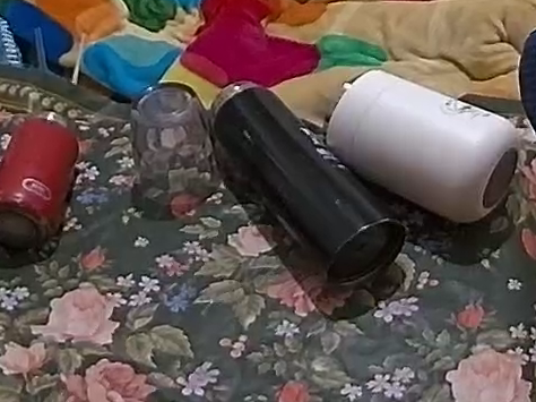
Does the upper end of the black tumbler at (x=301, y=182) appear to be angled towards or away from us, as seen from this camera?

away from us

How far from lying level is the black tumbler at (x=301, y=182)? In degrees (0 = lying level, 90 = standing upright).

1 deg

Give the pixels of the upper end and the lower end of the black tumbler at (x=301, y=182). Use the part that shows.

(x=221, y=92) and (x=382, y=270)

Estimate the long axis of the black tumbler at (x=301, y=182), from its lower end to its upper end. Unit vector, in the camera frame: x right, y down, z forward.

x=-0.46, y=-0.60, z=0.66

